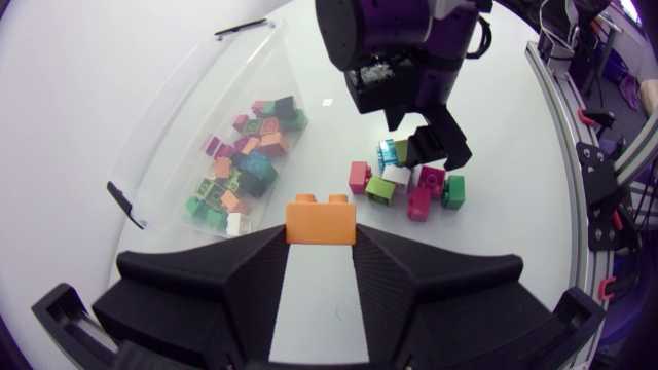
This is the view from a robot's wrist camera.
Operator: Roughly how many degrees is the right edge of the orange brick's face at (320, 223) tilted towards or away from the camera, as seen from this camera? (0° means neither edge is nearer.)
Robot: 2° towards.
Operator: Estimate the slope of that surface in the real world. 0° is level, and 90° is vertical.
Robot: 23°.
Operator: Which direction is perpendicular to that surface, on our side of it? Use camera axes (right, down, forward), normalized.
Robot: (0.01, -0.15, -0.99)
